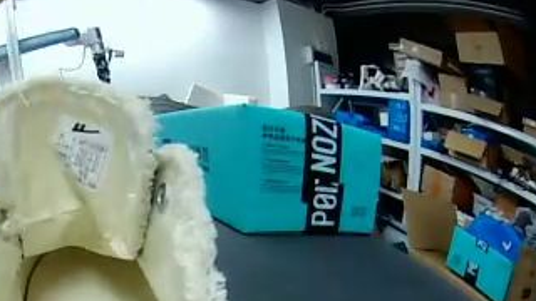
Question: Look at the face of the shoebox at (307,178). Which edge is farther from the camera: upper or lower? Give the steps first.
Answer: Normal (right, down, forward): [0.56, 0.08, -0.83]
Result: lower

